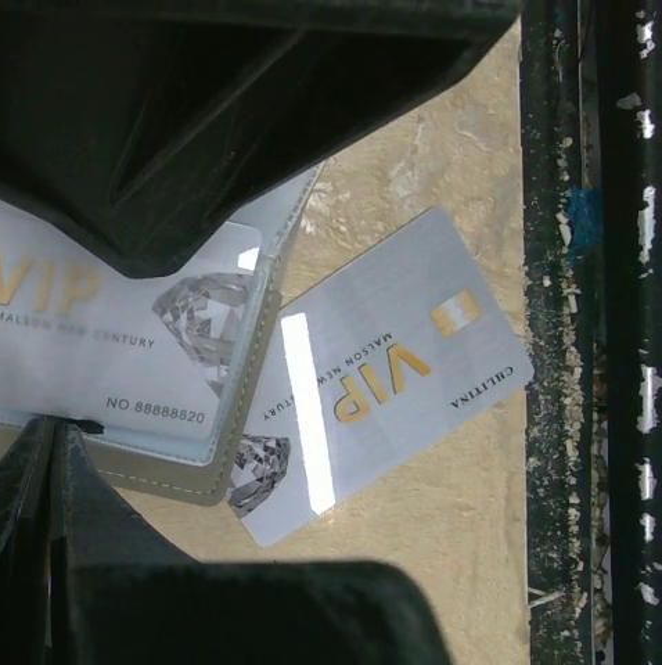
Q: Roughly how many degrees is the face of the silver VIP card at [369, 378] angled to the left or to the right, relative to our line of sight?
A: right by 27 degrees
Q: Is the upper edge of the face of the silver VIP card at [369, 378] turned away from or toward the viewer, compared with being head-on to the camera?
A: toward
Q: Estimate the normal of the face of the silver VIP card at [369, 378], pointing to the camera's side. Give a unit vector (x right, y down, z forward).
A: (0.40, 0.17, -0.90)
